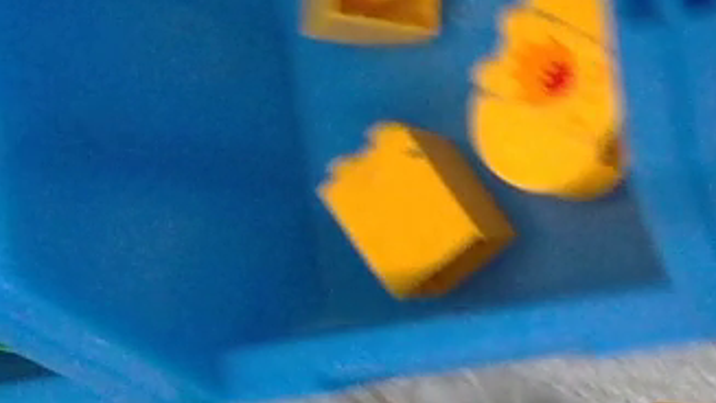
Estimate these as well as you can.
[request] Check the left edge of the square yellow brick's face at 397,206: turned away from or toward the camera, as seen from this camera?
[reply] Away from the camera
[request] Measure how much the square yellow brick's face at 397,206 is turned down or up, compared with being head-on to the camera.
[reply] Up by 4 deg
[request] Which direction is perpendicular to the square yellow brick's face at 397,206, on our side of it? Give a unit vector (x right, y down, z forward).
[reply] (-0.49, -0.06, -0.87)
